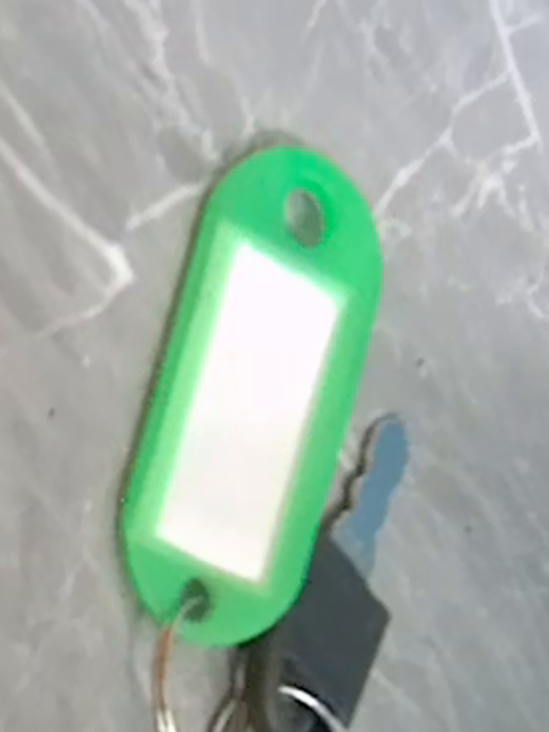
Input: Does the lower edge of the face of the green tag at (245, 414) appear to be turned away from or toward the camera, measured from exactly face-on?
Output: toward the camera
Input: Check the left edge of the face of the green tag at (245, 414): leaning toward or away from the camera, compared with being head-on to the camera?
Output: toward the camera
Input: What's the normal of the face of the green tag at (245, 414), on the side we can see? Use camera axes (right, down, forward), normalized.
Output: x=0.61, y=-0.16, z=-0.78
